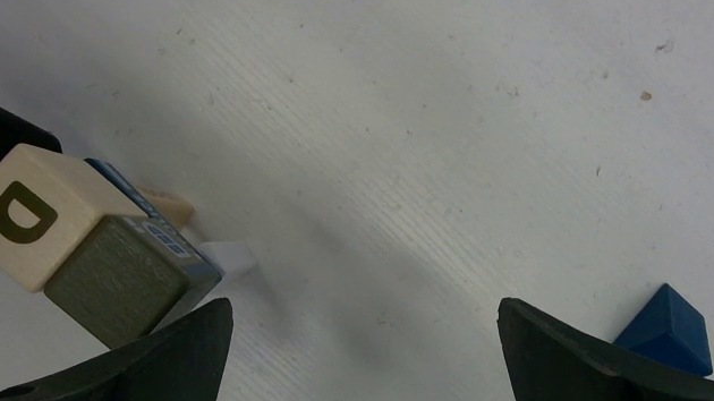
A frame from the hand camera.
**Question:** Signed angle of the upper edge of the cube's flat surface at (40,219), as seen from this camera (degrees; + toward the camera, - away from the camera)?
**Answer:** -4

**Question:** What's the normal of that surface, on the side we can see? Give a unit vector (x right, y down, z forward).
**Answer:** (-0.01, -0.11, -0.99)

